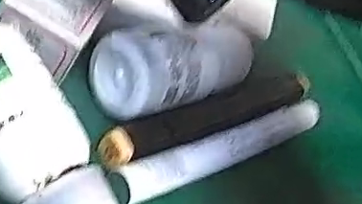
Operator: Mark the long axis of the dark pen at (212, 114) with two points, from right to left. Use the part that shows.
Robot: (301, 78) and (121, 148)
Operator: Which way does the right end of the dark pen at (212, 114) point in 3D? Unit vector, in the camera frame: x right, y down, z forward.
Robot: (0.61, -0.19, 0.77)
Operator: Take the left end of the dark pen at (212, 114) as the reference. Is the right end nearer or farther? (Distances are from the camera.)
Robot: Farther
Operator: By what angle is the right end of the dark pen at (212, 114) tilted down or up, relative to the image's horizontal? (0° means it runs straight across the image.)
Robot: 21° up
